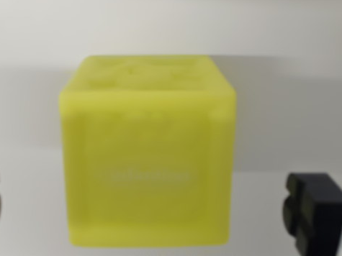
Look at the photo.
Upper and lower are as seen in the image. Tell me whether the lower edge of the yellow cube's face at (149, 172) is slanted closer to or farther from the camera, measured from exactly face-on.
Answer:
Farther
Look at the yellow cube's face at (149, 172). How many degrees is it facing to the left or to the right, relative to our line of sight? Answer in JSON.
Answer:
{"direction": "right", "degrees": 1}
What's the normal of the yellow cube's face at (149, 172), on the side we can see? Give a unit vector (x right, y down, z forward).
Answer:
[0.07, 0.39, -0.92]
